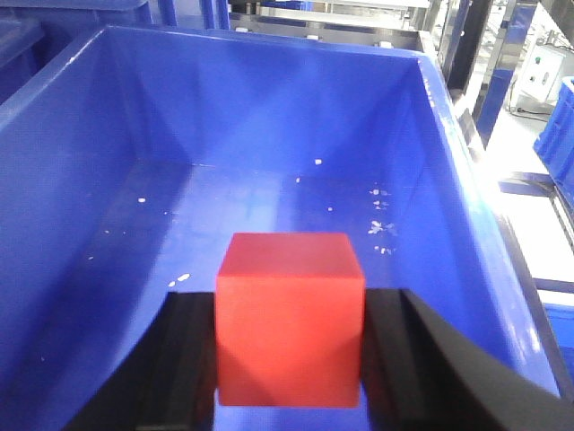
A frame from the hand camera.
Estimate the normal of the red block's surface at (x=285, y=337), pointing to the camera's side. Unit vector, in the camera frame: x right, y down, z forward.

x=0.03, y=0.28, z=-0.96

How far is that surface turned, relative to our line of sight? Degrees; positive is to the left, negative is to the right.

-2

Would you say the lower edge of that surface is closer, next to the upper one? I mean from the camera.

No.

